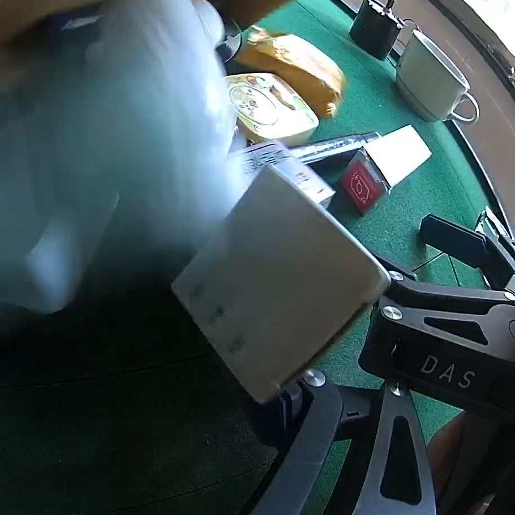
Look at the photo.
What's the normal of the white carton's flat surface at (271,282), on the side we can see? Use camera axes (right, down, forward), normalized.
[-0.37, -0.07, -0.93]

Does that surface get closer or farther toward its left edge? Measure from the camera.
Farther

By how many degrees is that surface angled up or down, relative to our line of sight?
Up by 1°

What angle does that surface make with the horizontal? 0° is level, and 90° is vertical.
55°

